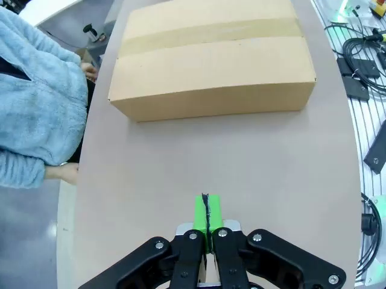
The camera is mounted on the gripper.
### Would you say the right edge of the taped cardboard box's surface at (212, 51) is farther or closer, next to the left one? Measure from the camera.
Closer

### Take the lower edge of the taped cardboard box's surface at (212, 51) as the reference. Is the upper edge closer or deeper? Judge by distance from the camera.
Deeper

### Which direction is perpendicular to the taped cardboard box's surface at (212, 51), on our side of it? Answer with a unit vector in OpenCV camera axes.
[-0.24, -0.28, -0.93]

